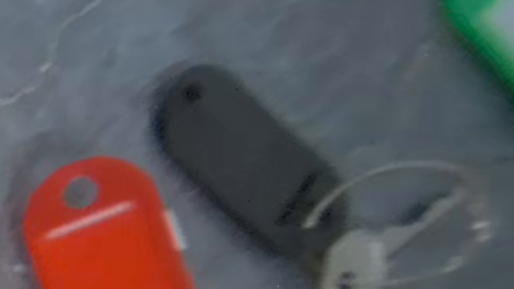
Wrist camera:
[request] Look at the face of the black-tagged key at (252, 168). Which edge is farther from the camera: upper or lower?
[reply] the upper edge
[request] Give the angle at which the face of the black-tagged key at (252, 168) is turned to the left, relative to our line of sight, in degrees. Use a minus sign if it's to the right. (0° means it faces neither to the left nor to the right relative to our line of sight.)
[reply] -50
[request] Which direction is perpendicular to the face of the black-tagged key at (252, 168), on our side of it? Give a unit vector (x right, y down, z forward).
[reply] (0.74, -0.24, -0.63)
